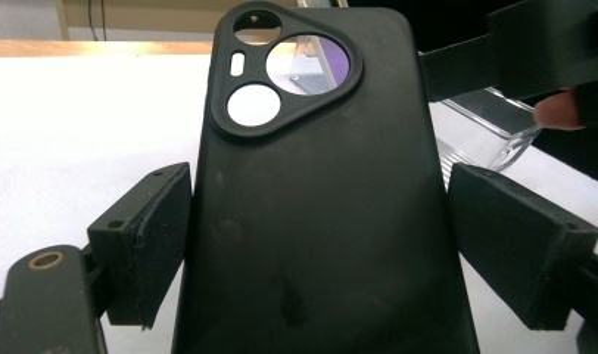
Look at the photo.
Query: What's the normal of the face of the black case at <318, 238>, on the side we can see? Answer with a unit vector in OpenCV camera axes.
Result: x=0.04, y=-0.35, z=-0.94
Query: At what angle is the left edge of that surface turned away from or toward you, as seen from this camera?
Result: toward by 6 degrees
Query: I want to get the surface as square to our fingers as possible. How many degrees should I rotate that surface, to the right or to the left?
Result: 0 degrees
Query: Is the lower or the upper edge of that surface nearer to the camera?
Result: lower
